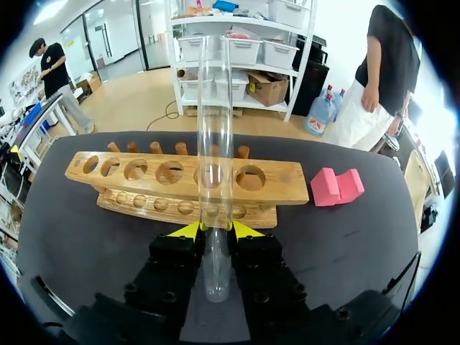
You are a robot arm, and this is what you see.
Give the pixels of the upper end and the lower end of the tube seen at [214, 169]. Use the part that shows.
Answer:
[216, 36] and [216, 302]
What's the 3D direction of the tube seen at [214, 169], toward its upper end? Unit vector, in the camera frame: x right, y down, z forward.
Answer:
x=0.00, y=-1.00, z=-0.02
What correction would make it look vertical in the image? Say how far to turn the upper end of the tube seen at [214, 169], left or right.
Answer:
0°
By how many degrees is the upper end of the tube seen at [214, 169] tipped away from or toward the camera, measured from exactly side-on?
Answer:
0°
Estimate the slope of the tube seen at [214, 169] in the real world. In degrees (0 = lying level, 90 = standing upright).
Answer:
33°
